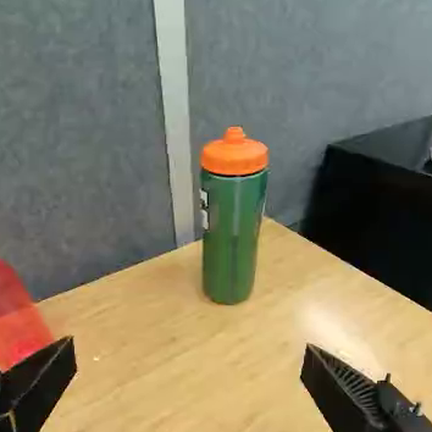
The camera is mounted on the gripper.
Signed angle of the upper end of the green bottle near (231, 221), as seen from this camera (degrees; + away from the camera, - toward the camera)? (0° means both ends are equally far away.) -31
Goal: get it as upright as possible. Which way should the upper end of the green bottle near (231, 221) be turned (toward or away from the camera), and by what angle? turn it 2 degrees toward the camera
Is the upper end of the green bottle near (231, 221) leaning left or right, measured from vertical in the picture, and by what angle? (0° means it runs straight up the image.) 5 degrees right
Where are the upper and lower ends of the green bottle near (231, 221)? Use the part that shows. (240, 127) and (224, 303)
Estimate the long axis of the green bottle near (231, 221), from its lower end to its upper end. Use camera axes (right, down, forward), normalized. [0.03, -0.89, -0.46]
